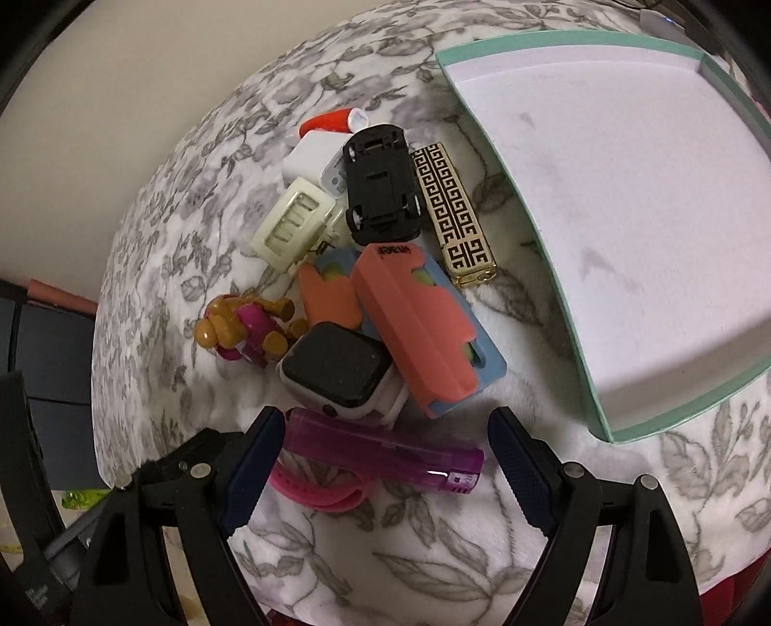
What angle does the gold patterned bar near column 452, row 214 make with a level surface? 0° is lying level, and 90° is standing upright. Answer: 0°
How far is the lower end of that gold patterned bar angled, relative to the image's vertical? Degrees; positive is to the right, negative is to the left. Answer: 20
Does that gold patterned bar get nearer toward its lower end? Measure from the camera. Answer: yes
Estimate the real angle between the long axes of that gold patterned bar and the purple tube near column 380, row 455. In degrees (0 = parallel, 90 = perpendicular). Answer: 66°
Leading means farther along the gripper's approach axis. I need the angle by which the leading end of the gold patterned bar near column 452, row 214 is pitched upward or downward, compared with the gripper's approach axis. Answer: 60° up
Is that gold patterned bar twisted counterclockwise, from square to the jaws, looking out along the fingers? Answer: yes
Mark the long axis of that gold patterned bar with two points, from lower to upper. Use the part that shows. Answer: column 476, row 285 and column 424, row 146
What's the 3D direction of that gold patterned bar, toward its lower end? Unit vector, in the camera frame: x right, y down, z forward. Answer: (0.18, 0.93, -0.32)
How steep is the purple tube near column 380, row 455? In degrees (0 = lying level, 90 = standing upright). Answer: 20°
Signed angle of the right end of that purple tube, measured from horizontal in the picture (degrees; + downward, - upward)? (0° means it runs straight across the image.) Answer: 14
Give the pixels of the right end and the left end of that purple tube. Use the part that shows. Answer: column 480, row 474 and column 283, row 427
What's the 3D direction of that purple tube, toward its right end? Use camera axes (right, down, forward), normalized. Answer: (0.97, 0.21, -0.11)
